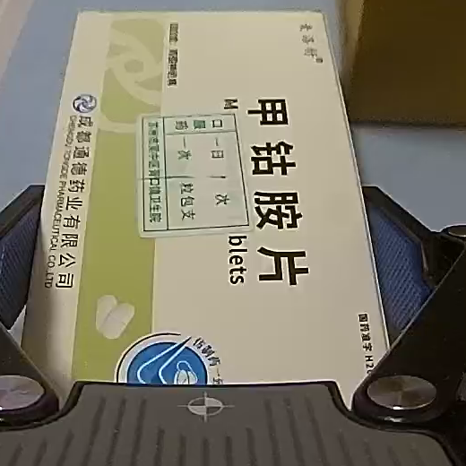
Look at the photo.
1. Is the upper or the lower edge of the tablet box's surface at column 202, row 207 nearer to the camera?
Lower
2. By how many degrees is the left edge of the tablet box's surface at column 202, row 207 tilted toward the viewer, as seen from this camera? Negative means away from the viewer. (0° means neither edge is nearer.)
1
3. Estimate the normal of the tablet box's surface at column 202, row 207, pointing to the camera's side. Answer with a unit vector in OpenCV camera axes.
x=0.04, y=-0.51, z=-0.86
